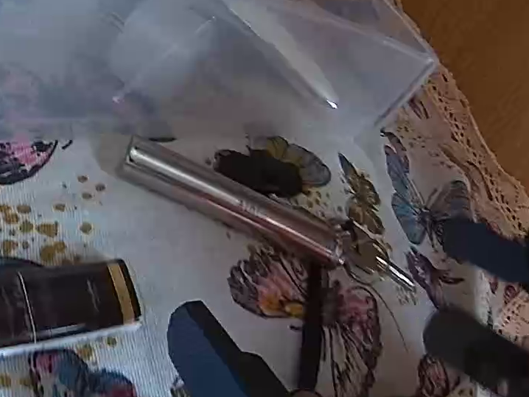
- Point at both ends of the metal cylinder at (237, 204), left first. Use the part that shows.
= (124, 156) and (346, 256)
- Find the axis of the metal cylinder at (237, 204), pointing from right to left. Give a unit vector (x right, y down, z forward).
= x=-0.83, y=-0.37, z=-0.42
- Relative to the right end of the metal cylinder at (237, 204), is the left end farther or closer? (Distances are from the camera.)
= Closer
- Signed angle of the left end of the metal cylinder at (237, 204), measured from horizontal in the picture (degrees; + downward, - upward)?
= -24
